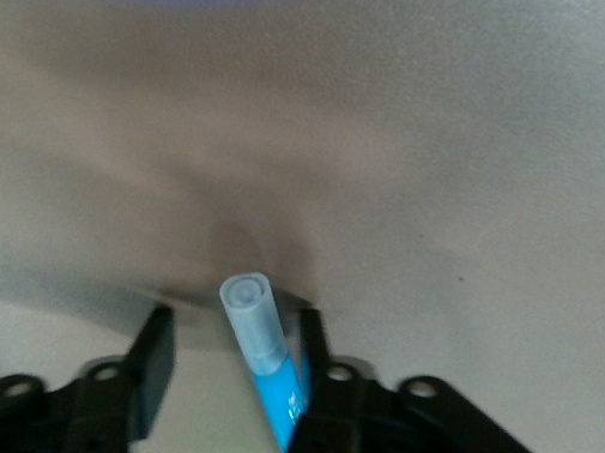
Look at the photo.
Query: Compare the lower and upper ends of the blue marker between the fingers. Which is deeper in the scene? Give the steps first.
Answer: Ends: upper (238, 274); lower (298, 444)
Axis, lower to upper (right, down, forward): (-0.21, -0.82, -0.53)
Result: The lower end.
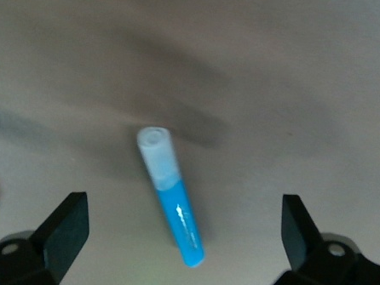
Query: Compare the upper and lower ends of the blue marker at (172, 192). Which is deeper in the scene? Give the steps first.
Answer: Ends: upper (149, 126); lower (197, 266)
Axis, lower to upper (right, down, forward): (-0.19, -0.72, -0.67)
Result: The lower end.
